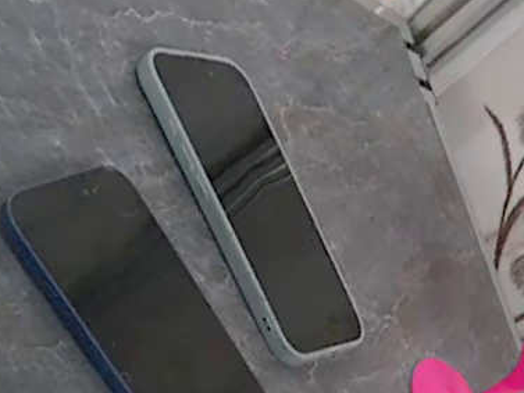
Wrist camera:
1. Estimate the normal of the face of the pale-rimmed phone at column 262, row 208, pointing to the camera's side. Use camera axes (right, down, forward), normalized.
x=0.68, y=-0.51, z=-0.53
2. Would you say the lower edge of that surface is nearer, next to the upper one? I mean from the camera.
Yes.
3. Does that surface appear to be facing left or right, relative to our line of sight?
Right.
